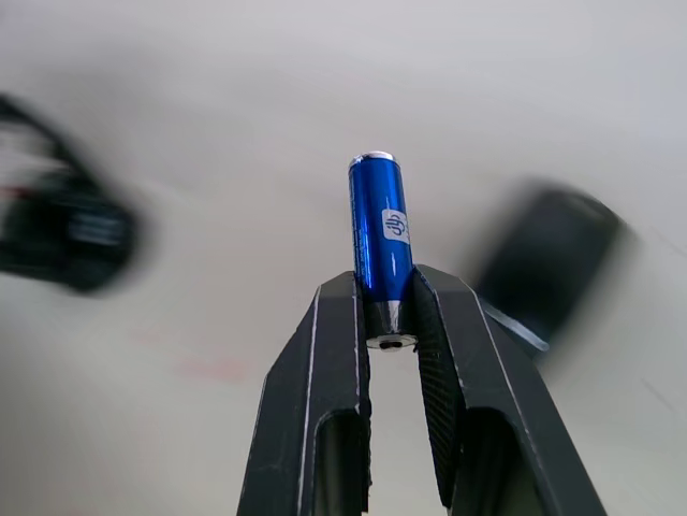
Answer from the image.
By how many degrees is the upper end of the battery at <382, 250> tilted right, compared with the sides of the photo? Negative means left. -5
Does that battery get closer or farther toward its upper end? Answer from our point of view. Farther
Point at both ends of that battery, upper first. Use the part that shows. <373, 151> and <390, 349>
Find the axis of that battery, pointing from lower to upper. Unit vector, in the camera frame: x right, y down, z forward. x=-0.03, y=-0.88, z=0.47
